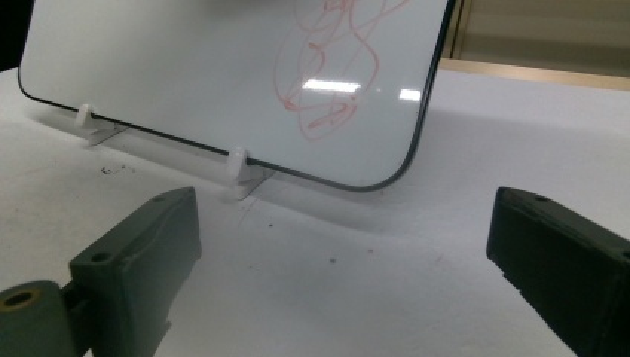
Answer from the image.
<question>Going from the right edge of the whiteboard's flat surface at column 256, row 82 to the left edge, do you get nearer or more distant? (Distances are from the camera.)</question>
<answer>more distant</answer>
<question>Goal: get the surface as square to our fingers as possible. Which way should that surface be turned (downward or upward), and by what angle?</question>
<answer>turn it down by 22°</answer>
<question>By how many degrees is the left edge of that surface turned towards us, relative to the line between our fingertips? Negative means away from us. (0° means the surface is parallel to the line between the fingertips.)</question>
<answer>-23</answer>
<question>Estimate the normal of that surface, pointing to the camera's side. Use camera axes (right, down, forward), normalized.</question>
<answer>[-0.38, -0.06, -0.92]</answer>
